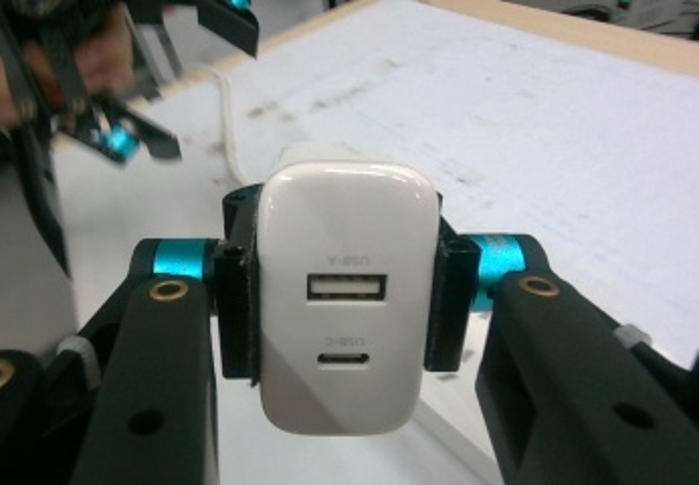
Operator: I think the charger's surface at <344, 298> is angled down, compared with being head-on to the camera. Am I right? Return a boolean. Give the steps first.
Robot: Normal (right, down, forward): x=0.10, y=0.24, z=-0.96
Result: true
